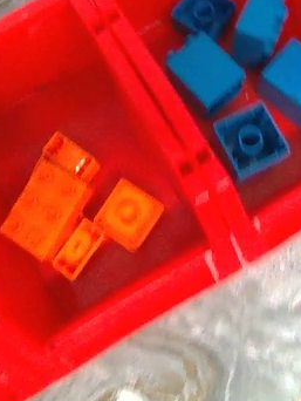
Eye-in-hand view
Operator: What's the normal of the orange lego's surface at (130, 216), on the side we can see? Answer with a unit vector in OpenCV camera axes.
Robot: (-0.04, -0.14, -0.99)
